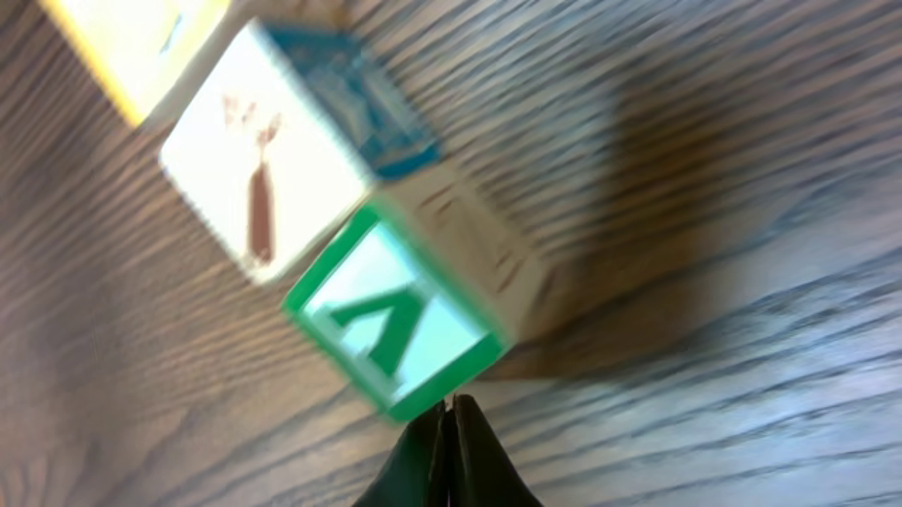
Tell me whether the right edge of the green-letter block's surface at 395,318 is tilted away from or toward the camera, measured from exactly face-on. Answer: toward
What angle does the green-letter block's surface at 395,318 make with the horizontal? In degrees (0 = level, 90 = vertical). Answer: 2°
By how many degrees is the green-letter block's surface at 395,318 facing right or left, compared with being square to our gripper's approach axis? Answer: left by 19°
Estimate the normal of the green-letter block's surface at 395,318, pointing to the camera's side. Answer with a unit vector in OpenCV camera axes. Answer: [-0.33, 0.31, -0.89]
